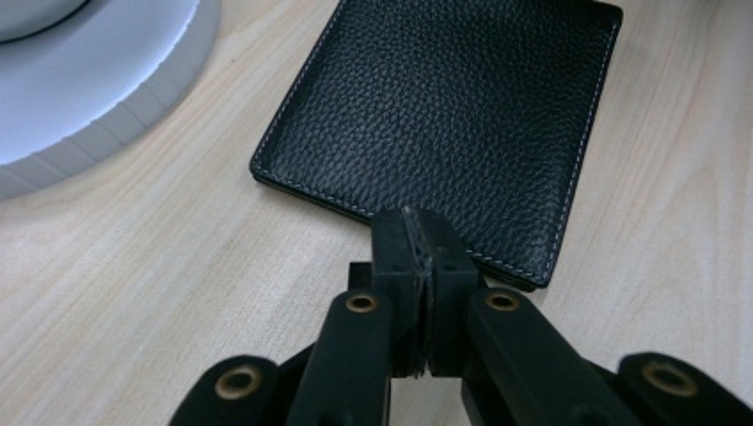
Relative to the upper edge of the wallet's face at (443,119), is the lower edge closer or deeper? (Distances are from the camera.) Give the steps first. Normal (right, down, forward): x=-0.02, y=-0.35, z=-0.94
Result: closer
